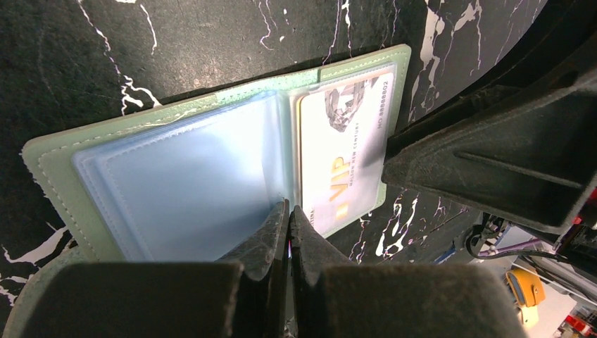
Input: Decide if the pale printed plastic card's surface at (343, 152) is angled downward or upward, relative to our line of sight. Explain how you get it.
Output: Normal (right, down, forward): (0.59, 0.43, -0.68)
Result: down
